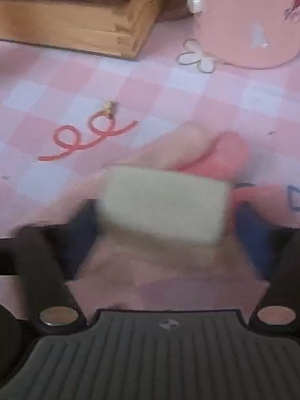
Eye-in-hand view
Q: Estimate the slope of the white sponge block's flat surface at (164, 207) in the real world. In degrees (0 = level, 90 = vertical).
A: 2 deg.
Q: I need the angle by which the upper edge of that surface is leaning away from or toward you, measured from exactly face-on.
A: 22 deg away from me.
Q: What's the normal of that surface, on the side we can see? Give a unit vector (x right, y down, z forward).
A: x=-0.12, y=-0.39, z=-0.91
